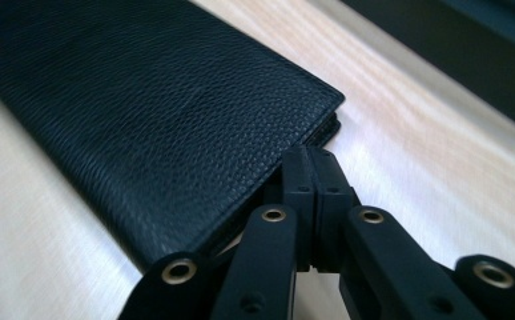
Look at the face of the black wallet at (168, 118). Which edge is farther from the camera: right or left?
left
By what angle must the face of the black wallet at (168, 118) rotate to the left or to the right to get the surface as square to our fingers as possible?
turn it 3 deg right
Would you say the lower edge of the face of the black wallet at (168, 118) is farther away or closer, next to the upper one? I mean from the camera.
closer
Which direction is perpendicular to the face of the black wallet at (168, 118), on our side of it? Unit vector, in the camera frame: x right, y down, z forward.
(-0.11, -0.43, -0.90)
